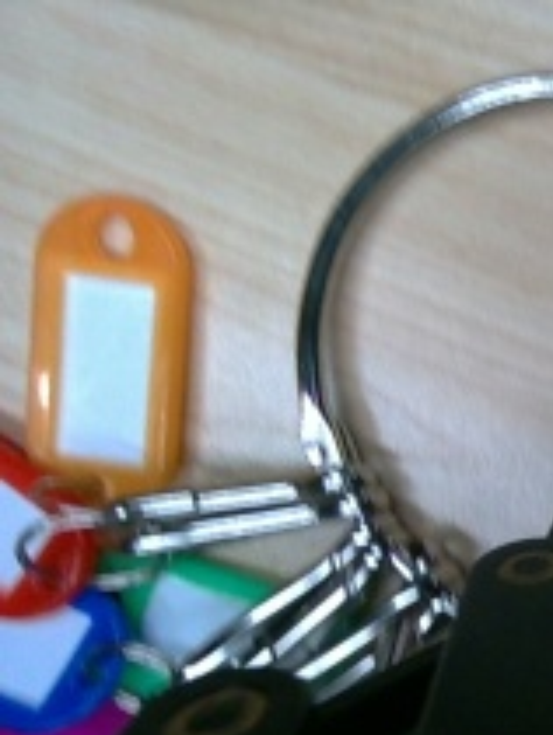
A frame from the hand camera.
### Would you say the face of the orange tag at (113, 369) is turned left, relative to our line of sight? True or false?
True

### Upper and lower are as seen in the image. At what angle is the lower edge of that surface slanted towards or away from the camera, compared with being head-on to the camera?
10 deg away

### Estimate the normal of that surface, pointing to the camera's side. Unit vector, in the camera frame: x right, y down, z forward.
x=-0.48, y=0.13, z=-0.87

